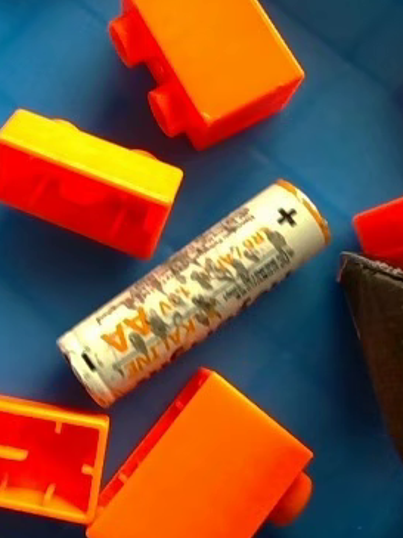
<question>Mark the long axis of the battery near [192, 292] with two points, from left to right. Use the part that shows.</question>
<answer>[79, 380] and [309, 200]</answer>
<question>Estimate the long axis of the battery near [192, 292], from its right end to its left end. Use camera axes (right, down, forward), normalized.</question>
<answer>[-0.77, 0.61, -0.20]</answer>
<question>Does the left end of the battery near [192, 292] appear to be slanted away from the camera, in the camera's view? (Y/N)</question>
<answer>N</answer>
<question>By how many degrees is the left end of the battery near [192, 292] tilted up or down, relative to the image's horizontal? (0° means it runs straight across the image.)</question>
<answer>38° down.</answer>
